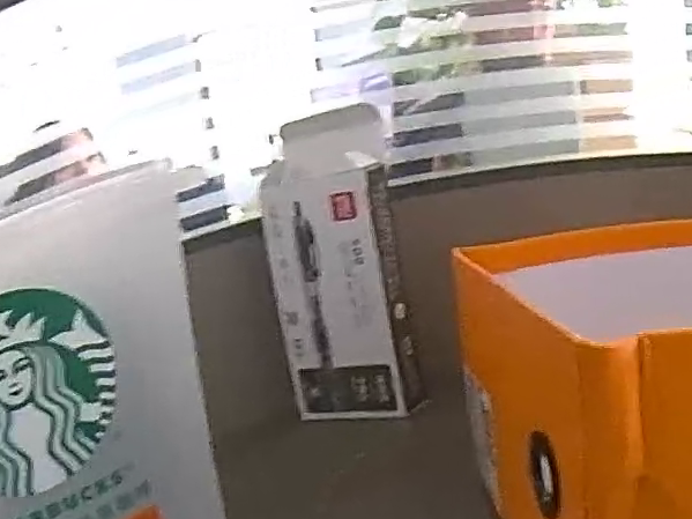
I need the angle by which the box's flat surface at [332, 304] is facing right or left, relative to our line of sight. left by 37°
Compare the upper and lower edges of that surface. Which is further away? lower
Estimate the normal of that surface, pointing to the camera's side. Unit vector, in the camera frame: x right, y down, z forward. [-0.57, 0.24, -0.79]
